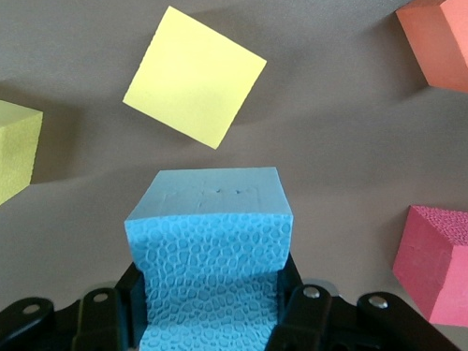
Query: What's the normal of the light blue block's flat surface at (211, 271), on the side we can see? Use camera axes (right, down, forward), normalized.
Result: x=0.02, y=0.26, z=-0.97
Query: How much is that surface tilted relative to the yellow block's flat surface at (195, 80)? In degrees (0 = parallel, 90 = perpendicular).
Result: 5°
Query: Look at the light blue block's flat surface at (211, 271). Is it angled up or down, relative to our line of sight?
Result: down
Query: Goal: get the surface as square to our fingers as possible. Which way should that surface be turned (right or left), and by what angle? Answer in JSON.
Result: {"turn": "left", "degrees": 1}
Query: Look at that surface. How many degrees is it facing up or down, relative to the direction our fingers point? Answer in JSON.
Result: {"direction": "down", "degrees": 1}
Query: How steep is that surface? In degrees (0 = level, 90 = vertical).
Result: 5°
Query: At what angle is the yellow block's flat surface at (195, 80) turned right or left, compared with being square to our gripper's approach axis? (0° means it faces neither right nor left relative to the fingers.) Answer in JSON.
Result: {"direction": "right", "degrees": 3}
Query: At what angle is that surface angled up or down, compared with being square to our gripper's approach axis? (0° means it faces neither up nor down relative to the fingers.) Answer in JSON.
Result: {"direction": "down", "degrees": 6}
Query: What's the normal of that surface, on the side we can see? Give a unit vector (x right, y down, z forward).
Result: x=0.05, y=0.34, z=-0.94
